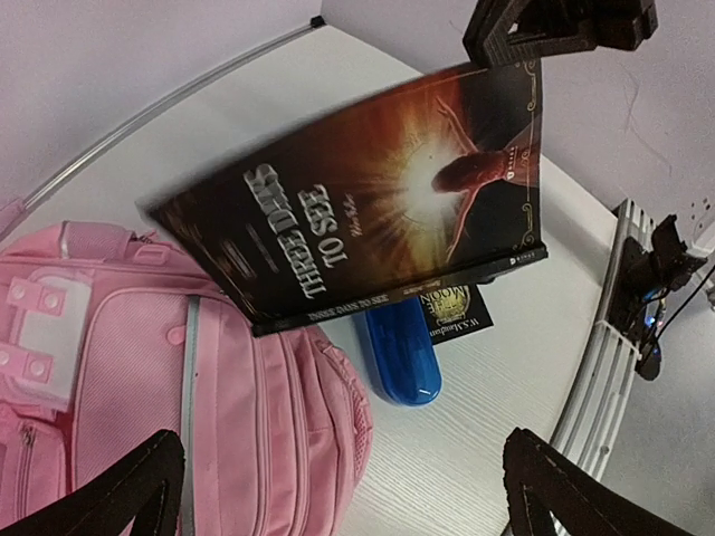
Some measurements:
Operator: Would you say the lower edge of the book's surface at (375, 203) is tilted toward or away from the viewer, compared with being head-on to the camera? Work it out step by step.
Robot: Normal (right, down, forward): x=0.21, y=0.71, z=-0.68
Result: away
